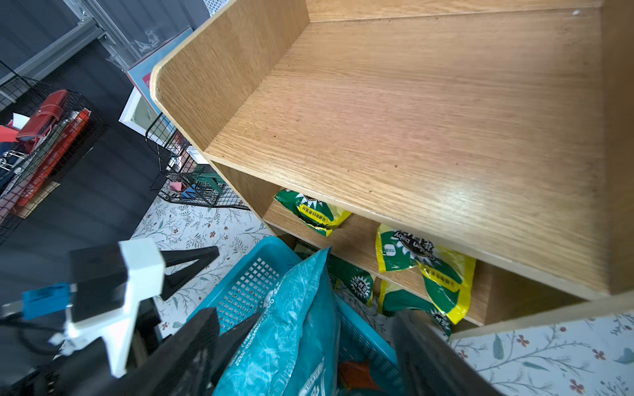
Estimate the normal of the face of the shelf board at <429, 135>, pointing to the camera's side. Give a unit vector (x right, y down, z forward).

[-0.23, -0.52, -0.82]

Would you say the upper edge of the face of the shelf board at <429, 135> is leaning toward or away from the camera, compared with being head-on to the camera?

away

